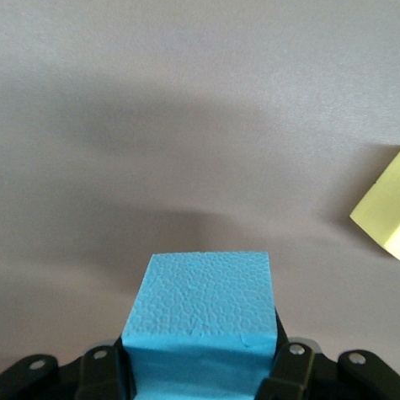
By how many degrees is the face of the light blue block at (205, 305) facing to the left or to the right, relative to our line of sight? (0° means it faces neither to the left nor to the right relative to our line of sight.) To the left by 5 deg
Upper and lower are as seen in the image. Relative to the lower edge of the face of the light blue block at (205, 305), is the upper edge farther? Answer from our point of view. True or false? True
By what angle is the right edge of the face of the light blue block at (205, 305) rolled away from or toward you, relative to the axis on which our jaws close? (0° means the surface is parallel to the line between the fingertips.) Toward me by 1 deg
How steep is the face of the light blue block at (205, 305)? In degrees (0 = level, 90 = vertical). 83 deg
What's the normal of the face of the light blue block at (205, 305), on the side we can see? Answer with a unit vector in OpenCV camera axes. x=-0.05, y=-0.93, z=-0.37
